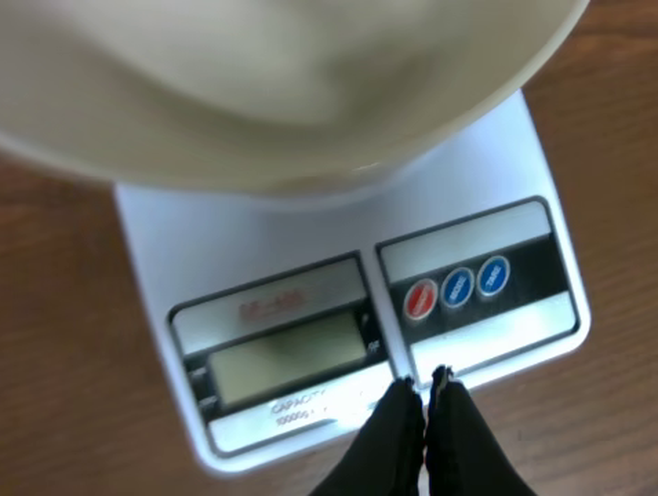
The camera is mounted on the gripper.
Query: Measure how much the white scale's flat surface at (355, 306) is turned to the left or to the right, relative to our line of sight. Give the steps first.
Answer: Normal (right, down, forward): (-0.06, -0.01, -1.00)
Result: 0 degrees
